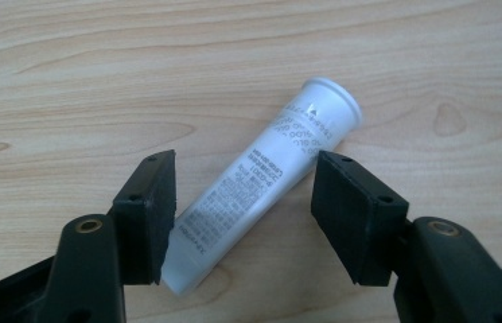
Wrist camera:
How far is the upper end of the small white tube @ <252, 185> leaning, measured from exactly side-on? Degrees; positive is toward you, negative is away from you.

-9

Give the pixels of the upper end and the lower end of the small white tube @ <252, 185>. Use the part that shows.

<344, 89> and <161, 278>

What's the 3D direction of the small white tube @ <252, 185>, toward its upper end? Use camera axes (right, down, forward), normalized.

(0.69, -0.71, 0.18)

